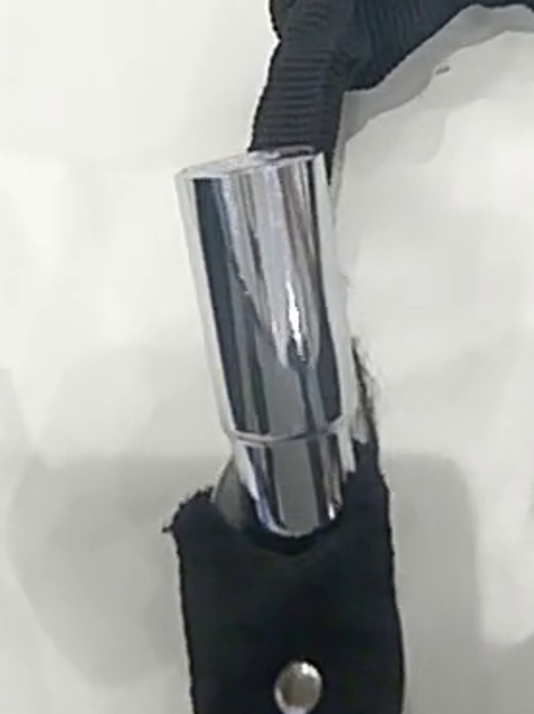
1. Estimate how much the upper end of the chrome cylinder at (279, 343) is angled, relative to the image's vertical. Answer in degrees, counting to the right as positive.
-8
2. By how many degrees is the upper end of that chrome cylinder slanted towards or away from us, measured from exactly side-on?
12 degrees towards
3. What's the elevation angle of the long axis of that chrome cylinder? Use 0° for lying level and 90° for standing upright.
25 degrees
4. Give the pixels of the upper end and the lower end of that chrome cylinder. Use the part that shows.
(253, 153) and (306, 536)
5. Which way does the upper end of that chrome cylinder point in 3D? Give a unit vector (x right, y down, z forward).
x=-0.14, y=-0.97, z=-0.21
